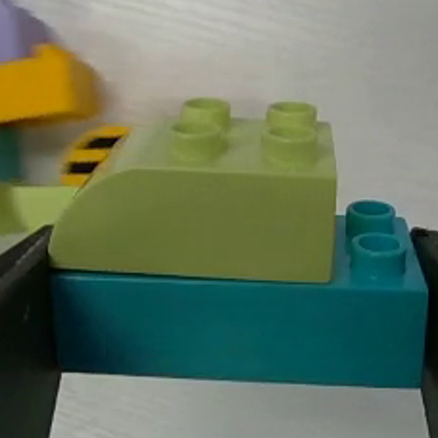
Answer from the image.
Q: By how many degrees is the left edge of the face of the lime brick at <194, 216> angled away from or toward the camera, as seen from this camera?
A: 8 degrees away
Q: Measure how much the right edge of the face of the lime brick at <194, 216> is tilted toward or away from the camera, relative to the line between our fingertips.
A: 4 degrees toward
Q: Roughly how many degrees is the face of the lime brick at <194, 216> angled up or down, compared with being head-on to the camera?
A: 21 degrees down
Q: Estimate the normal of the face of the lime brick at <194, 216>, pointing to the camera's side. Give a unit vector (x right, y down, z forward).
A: [-0.10, 0.35, -0.93]
